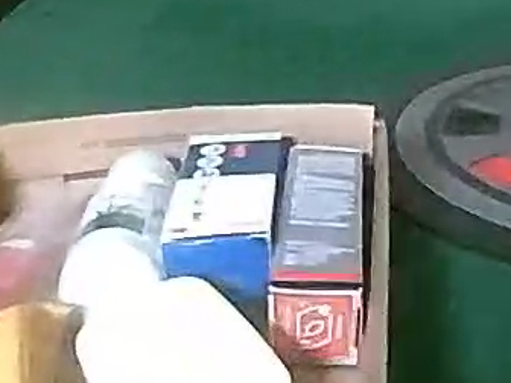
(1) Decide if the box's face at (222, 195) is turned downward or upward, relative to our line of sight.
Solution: Up
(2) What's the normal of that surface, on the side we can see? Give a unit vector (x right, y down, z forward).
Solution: (-0.06, -0.89, -0.46)
